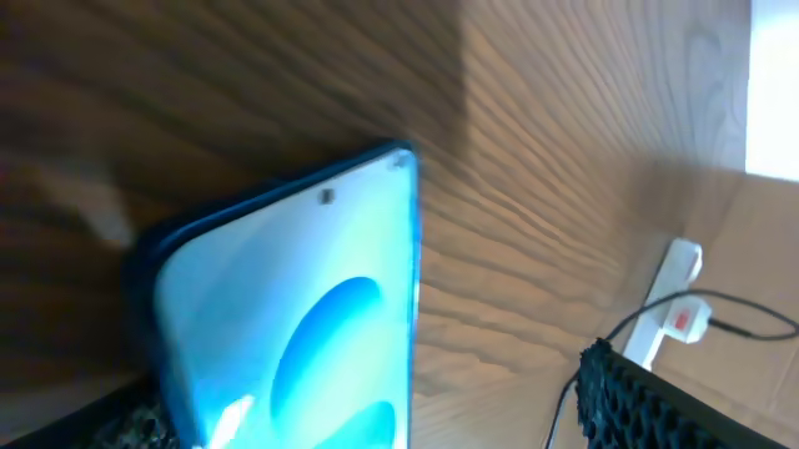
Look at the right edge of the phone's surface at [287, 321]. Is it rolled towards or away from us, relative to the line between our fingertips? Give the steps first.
Normal (right, down, forward): x=0.76, y=0.21, z=-0.62
Line between the fingertips: x=1.00, y=0.01, z=-0.01
Result: away
